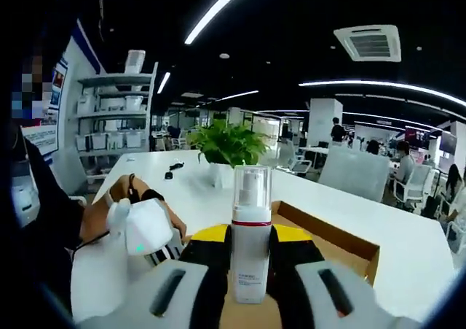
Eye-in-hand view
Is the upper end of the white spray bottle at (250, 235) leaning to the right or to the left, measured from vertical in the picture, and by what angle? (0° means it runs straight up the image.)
1 deg to the right
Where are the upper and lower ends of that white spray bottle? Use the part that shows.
(251, 165) and (248, 303)
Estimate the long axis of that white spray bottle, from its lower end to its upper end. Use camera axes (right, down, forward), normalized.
[0.03, -0.99, 0.13]
